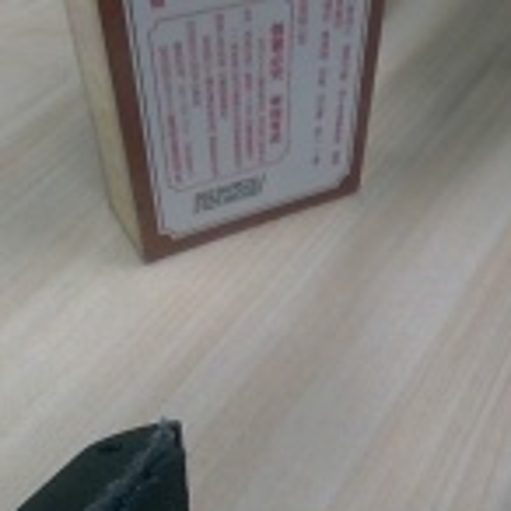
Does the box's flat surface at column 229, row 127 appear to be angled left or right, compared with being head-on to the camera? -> Right.
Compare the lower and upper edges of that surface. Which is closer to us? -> Upper.
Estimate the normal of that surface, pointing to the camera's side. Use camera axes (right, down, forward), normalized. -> (0.44, 0.60, -0.67)
